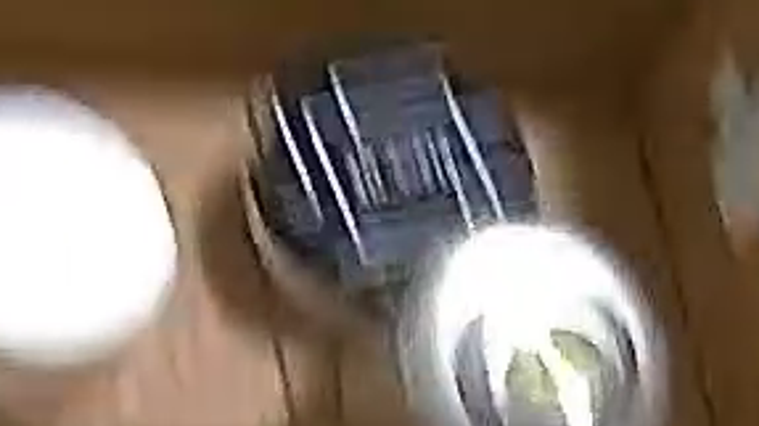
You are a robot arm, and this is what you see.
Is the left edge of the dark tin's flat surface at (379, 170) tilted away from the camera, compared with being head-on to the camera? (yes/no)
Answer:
No
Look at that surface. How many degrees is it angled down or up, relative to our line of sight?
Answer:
Up by 30 deg
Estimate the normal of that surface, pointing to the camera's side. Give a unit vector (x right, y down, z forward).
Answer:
x=0.26, y=-0.46, z=-0.85
